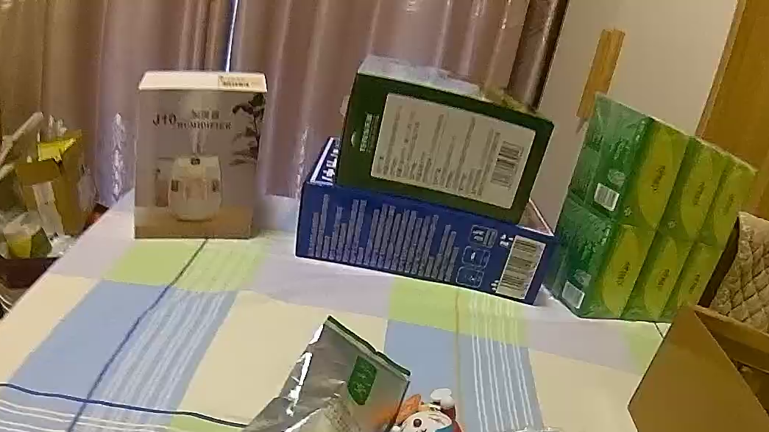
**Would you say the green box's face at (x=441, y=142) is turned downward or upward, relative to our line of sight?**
downward

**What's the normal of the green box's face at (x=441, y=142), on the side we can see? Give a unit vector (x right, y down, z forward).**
x=-0.01, y=0.36, z=-0.93

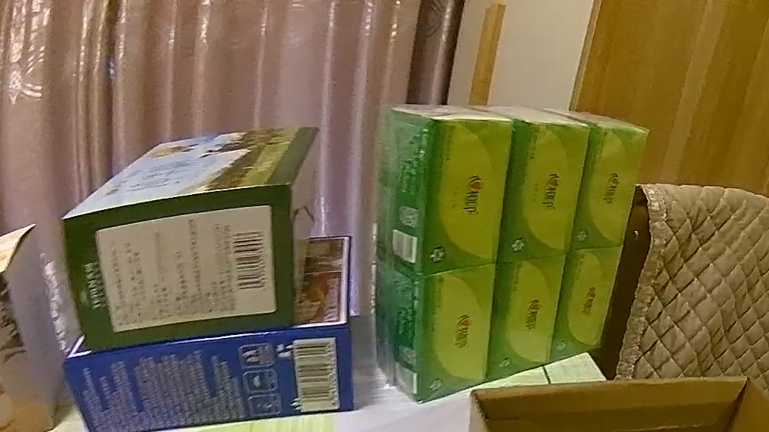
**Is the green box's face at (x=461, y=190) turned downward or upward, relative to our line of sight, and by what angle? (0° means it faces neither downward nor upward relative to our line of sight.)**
downward by 15 degrees

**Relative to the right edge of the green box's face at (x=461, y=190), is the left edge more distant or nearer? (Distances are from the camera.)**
nearer

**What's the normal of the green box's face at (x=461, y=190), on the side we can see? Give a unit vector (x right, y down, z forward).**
x=0.38, y=0.24, z=-0.89

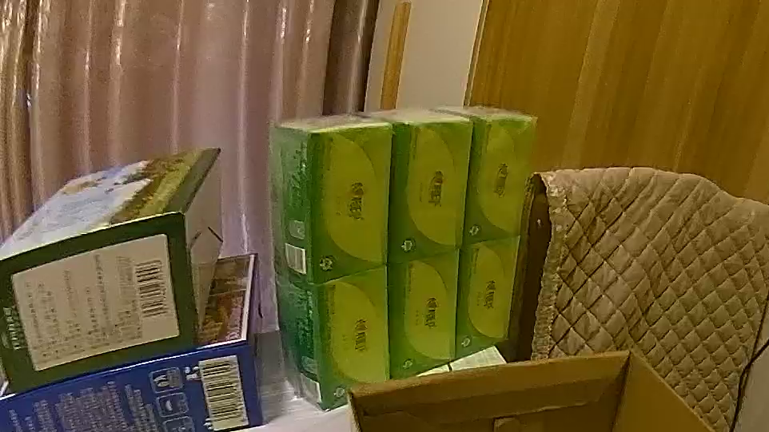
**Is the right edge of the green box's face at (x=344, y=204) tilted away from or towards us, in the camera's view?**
away from us

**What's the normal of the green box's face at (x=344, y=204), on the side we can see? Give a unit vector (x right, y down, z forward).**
x=0.46, y=0.22, z=-0.86

